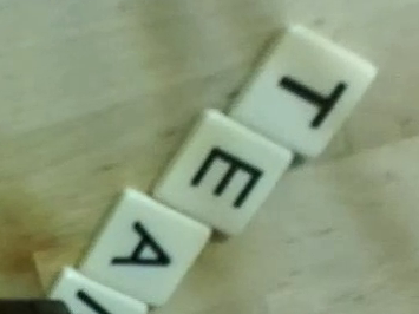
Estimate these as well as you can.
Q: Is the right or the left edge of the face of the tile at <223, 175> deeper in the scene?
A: Right
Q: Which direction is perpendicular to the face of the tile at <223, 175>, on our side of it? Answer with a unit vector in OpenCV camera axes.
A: x=0.36, y=0.22, z=-0.91
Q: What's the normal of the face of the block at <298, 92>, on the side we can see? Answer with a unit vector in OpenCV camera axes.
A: x=0.36, y=0.26, z=-0.90
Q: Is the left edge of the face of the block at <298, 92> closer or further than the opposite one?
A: Closer
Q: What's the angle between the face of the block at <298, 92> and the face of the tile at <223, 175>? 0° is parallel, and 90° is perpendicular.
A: 2 degrees
